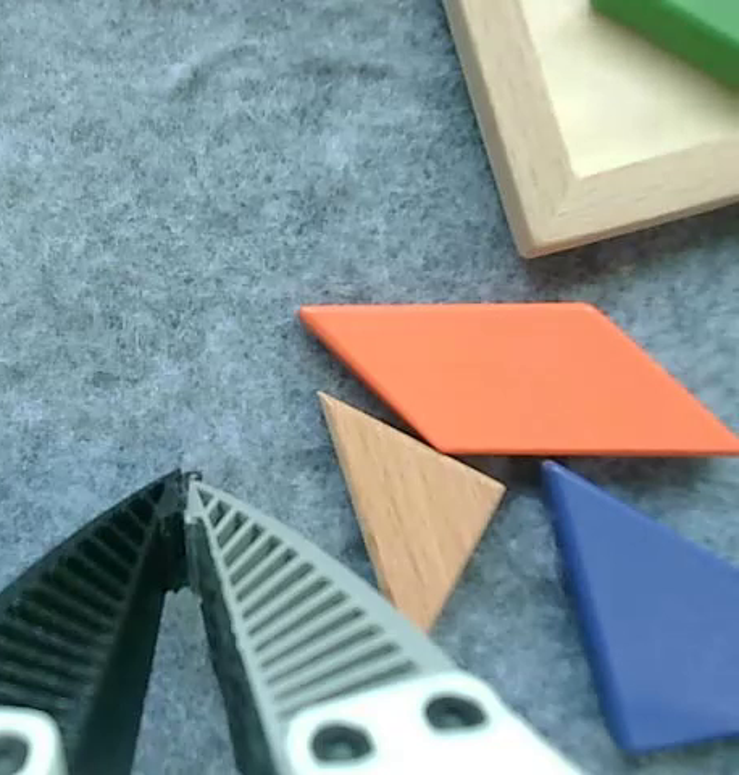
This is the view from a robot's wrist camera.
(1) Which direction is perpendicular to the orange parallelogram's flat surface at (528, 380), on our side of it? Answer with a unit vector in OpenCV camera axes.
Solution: (0.08, -0.09, -0.99)
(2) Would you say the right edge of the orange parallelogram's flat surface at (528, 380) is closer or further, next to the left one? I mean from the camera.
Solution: Further.
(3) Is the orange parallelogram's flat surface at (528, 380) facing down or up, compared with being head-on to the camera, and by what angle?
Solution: 6 deg up.
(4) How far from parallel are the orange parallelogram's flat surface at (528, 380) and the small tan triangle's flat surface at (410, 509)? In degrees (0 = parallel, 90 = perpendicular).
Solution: 0 deg.
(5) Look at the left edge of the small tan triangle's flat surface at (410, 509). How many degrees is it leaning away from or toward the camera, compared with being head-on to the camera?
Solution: 8 deg toward.
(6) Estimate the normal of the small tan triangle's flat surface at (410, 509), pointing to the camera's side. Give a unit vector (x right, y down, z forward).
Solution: (0.08, -0.08, -0.99)
